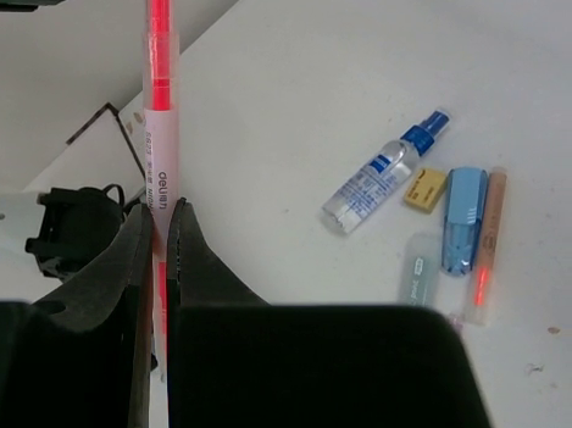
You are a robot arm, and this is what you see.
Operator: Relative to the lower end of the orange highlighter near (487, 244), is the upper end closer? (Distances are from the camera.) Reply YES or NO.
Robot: NO
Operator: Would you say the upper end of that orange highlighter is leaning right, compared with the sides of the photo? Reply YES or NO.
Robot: YES
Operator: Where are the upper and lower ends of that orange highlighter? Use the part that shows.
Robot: (500, 167) and (473, 323)
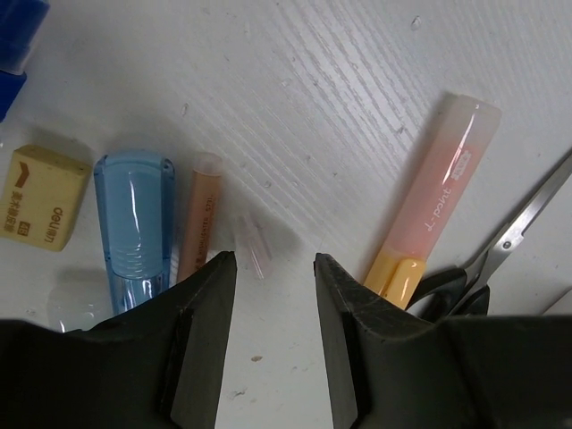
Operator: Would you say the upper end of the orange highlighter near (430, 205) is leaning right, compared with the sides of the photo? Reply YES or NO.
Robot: YES
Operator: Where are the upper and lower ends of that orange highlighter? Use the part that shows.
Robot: (482, 101) and (383, 298)
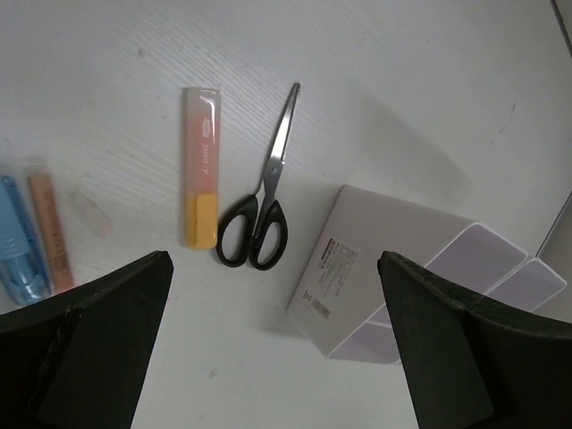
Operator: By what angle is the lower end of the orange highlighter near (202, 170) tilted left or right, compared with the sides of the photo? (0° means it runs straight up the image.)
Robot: Left by 2°.
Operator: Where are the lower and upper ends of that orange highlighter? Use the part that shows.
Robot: (200, 248) and (204, 88)
